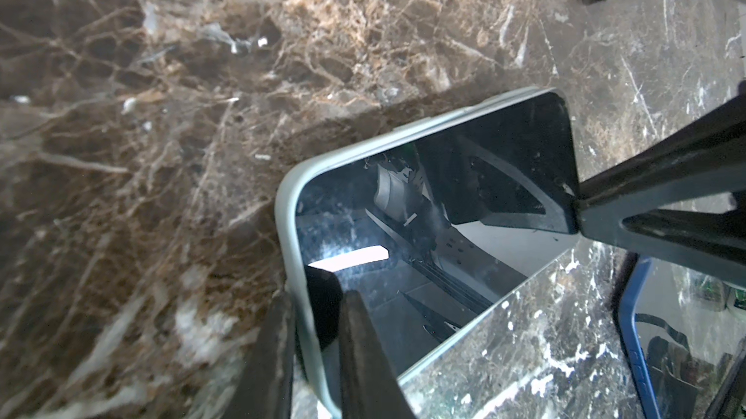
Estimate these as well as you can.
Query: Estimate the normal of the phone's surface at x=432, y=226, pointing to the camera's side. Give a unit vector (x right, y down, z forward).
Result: (0.61, 0.15, -0.78)
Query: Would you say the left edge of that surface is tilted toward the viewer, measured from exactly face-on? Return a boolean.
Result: true
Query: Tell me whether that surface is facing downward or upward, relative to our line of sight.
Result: down
